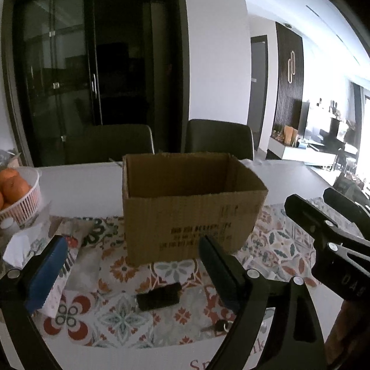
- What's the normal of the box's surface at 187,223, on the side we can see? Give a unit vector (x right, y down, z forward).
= x=0.25, y=0.55, z=-0.80
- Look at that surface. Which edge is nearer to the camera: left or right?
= Left.
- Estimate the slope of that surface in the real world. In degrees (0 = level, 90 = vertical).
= 90°.
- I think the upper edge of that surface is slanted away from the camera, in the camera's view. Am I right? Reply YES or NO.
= NO
